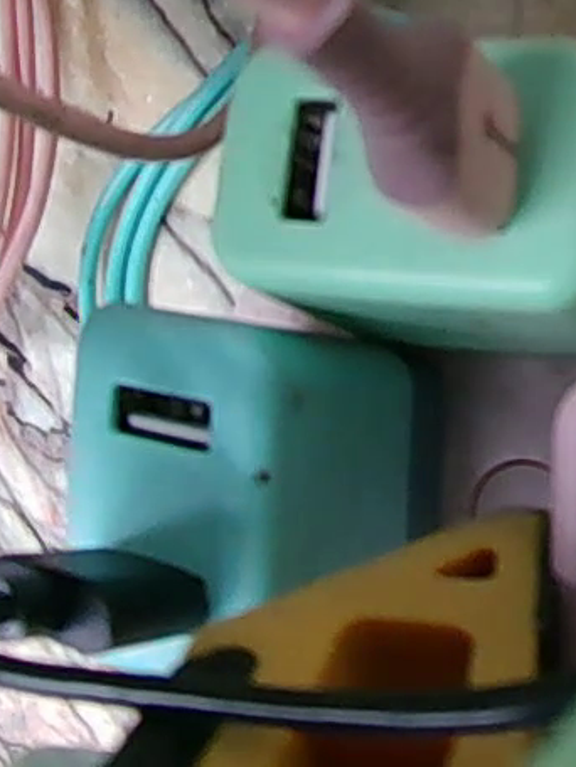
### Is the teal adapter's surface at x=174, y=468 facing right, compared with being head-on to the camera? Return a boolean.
False

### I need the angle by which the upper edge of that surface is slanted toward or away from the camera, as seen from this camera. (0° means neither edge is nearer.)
0°

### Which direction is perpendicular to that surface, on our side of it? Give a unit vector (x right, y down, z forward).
(-0.46, -0.07, -0.89)

